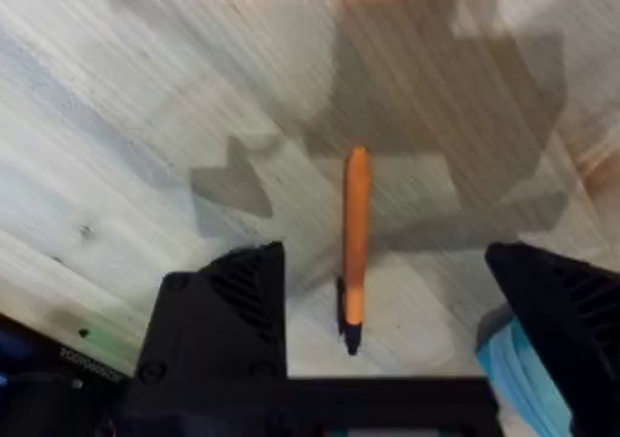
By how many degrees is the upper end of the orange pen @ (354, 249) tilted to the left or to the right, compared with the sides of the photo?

Right by 3 deg.

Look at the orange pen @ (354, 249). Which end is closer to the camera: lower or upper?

Upper.

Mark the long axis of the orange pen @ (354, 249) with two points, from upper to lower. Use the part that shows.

(359, 146) and (349, 354)

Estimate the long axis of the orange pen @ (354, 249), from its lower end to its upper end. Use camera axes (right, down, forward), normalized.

(-0.02, -0.80, -0.60)

